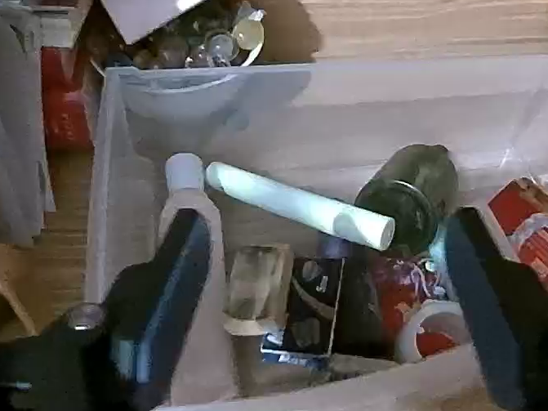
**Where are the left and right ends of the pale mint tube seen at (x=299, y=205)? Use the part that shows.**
(x=206, y=169) and (x=393, y=237)

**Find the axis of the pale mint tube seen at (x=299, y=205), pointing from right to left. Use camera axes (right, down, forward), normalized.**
x=-0.79, y=-0.30, z=0.54

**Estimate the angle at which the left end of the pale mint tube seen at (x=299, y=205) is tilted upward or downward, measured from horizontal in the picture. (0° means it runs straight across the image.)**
upward by 20 degrees

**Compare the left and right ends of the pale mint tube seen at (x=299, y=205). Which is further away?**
the left end

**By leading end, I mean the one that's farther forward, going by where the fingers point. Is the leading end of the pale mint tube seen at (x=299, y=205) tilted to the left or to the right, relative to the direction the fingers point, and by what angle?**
to the left by 57 degrees

